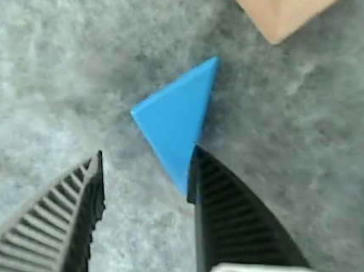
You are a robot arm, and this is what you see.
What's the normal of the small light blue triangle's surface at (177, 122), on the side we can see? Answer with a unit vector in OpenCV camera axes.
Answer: (0.00, 0.27, -0.96)
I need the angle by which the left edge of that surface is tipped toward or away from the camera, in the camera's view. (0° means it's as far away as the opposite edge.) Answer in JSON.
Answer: {"direction": "none", "degrees": 0}
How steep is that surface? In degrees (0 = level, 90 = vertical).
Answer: 5 degrees
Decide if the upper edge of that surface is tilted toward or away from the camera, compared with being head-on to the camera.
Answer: toward
